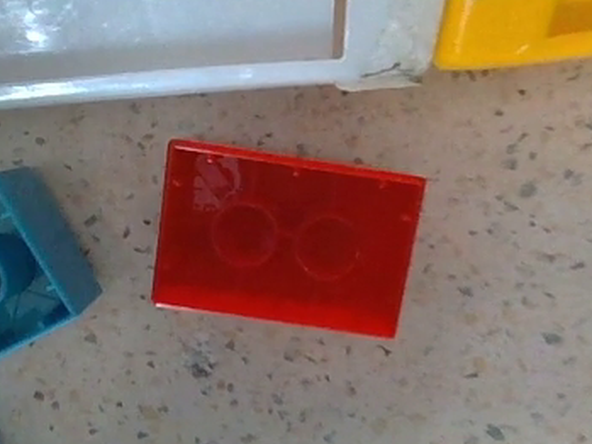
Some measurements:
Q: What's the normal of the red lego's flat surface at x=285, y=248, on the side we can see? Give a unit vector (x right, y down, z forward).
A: x=0.01, y=0.13, z=-0.99
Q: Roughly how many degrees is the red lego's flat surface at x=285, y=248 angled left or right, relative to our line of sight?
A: 0 degrees
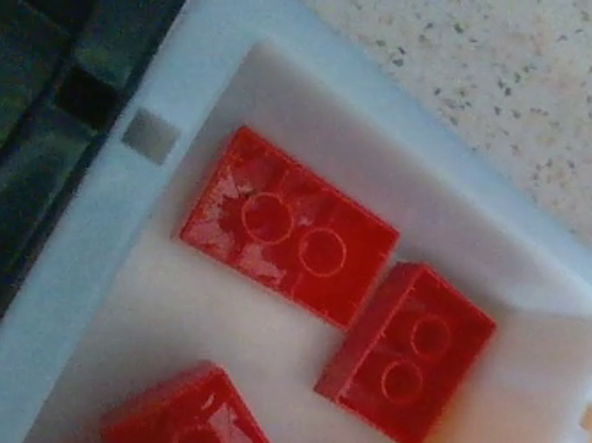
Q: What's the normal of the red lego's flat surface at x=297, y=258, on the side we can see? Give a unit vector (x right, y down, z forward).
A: x=0.13, y=0.05, z=-0.99
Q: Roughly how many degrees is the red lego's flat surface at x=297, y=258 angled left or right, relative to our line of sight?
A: 7 degrees right
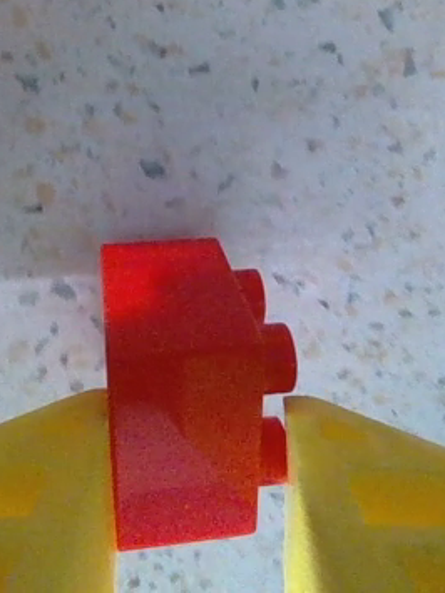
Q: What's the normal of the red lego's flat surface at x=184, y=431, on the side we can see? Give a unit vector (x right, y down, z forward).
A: x=0.19, y=0.47, z=-0.86
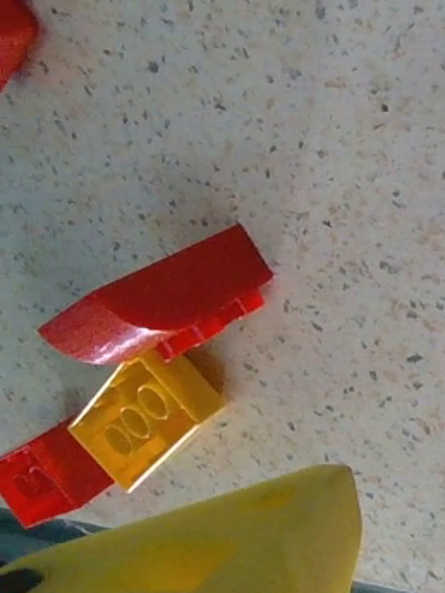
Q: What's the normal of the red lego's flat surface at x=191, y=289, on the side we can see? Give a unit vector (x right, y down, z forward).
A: x=0.45, y=-0.34, z=-0.83
